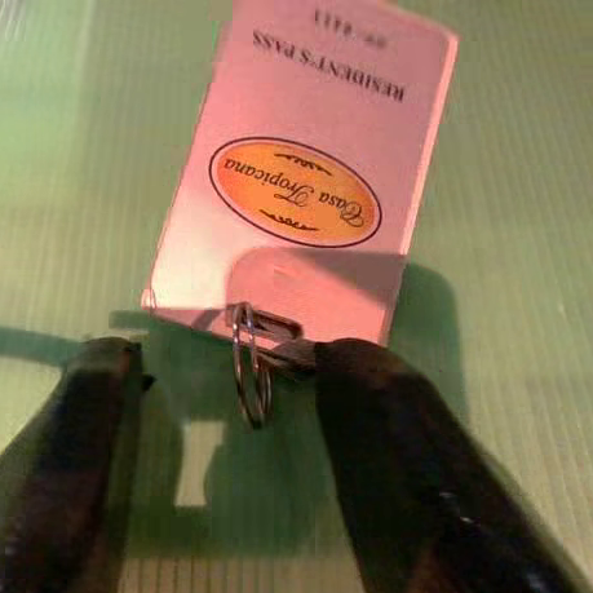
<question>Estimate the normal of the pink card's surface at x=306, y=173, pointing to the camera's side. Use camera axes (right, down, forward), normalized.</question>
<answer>x=0.28, y=-0.28, z=-0.92</answer>
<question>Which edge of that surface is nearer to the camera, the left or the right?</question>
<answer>Left</answer>
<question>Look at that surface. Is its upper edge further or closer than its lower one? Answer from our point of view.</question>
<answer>Further</answer>
